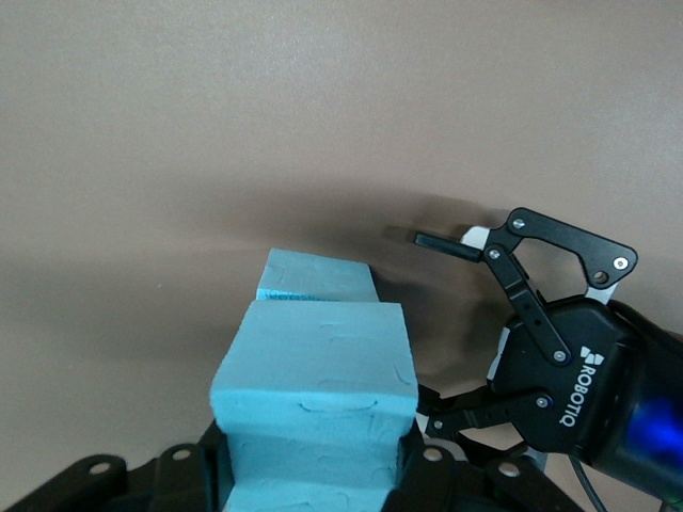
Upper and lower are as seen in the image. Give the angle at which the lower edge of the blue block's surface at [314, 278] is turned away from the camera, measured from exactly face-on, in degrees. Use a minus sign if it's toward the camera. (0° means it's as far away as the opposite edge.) -68
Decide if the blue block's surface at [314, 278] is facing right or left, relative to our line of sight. Right
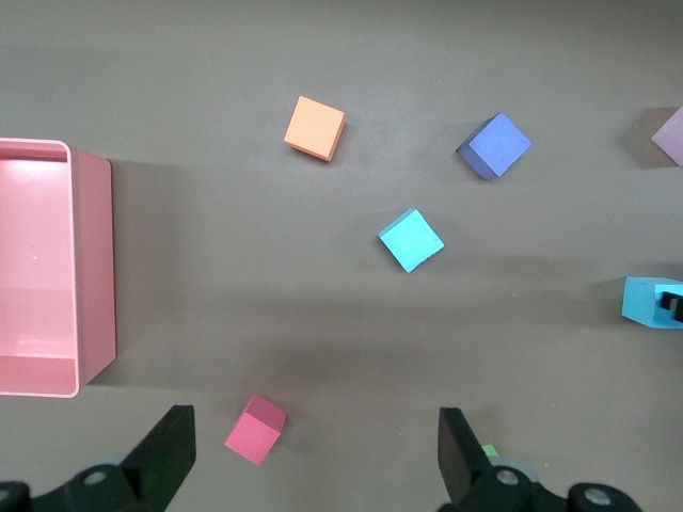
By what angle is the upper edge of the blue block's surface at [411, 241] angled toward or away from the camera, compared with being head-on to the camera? Toward by 6 degrees
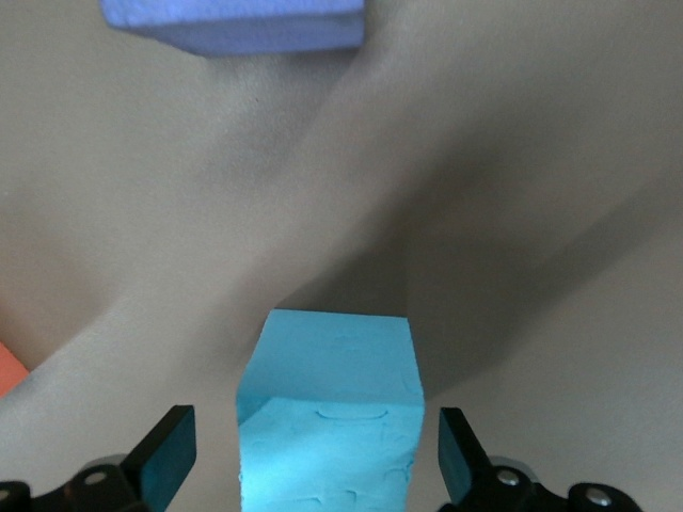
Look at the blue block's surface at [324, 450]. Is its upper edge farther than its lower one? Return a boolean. False
